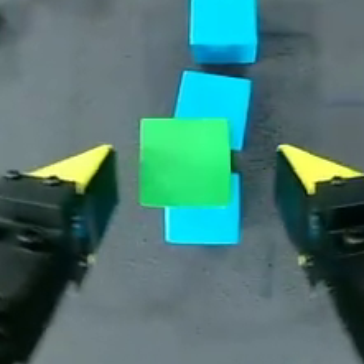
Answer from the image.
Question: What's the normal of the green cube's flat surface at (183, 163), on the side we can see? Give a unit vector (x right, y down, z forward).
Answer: [-0.15, 0.04, -0.99]

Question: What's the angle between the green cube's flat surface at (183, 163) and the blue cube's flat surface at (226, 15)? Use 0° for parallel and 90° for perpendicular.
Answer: 1 degree

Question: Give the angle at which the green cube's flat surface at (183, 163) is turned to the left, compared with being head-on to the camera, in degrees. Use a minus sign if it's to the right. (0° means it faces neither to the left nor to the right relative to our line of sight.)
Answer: 8

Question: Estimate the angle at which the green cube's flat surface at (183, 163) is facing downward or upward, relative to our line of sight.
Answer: 0 degrees

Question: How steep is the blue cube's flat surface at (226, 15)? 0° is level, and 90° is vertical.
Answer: 1 degree

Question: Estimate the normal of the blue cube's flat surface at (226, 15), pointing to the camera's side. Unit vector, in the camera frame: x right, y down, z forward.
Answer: [-0.16, 0.04, -0.99]

